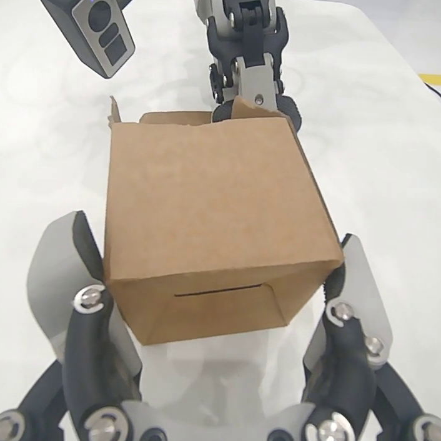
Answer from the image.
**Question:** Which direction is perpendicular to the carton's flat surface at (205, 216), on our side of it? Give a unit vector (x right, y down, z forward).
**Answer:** [0.04, -0.56, -0.83]

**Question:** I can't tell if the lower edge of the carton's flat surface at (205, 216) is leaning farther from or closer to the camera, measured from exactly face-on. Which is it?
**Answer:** Closer.

